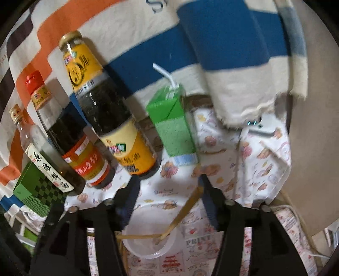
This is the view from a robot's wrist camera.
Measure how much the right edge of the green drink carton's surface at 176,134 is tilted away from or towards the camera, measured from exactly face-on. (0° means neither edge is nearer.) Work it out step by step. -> Normal (right, down, forward): x=-0.09, y=0.61, z=-0.79
Result: towards by 3°
